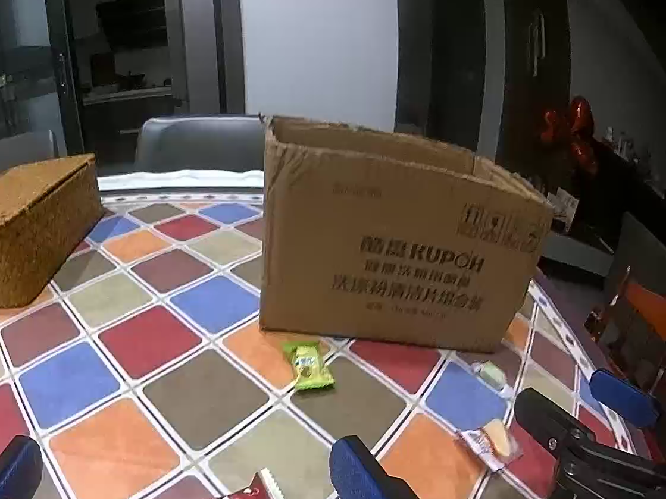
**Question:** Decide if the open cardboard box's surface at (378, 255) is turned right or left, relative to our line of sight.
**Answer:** right

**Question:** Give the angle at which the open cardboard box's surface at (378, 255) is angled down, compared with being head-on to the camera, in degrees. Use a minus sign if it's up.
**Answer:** 30

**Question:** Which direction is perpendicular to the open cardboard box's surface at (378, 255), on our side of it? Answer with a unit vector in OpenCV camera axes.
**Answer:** x=0.10, y=0.48, z=-0.87

